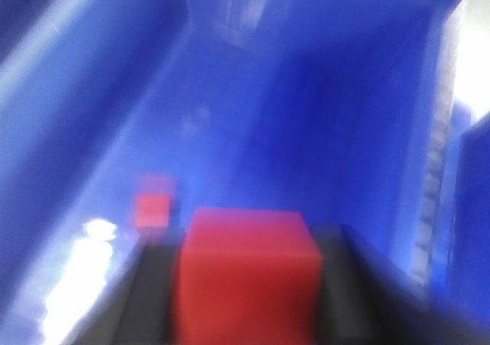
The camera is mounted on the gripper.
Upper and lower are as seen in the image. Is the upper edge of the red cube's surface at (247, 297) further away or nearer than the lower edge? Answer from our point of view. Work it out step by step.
Normal (right, down, forward): [0.06, 0.21, -0.98]
Result: nearer
